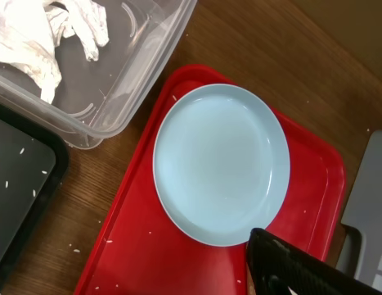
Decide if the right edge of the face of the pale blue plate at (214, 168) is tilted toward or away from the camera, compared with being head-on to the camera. Away.
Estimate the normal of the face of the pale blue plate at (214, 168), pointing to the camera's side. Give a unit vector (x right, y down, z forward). x=0.50, y=-0.04, z=-0.86
